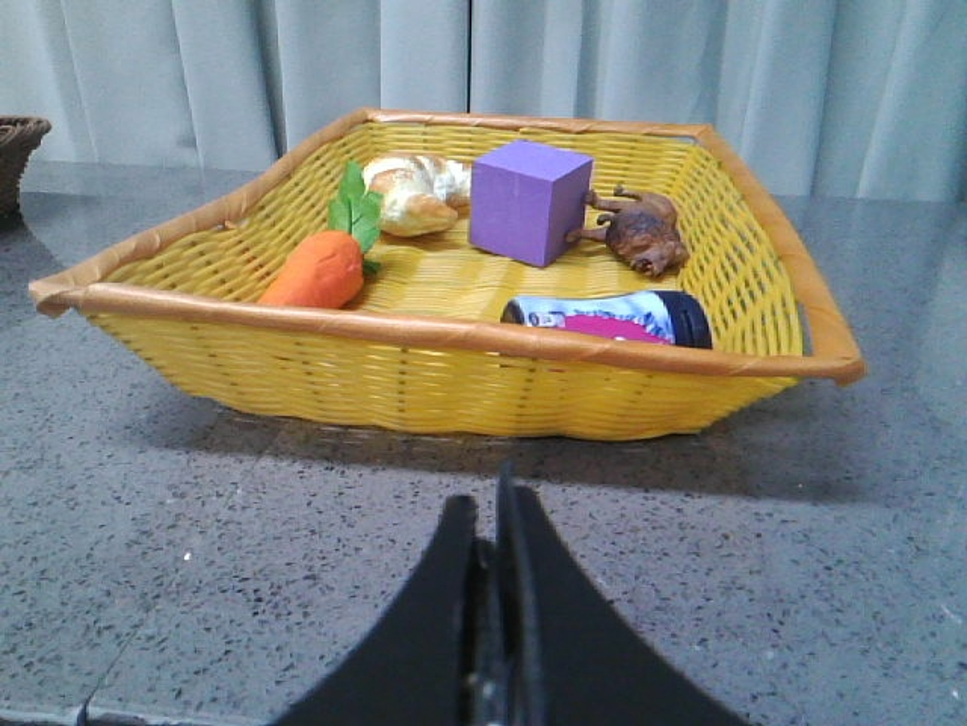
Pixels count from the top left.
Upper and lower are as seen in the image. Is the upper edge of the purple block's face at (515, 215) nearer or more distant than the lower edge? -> Nearer.
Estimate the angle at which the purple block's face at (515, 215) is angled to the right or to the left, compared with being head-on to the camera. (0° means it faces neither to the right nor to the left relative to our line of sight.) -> 31 degrees left.
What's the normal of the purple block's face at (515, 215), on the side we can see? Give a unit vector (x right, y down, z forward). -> x=-0.52, y=0.47, z=-0.71
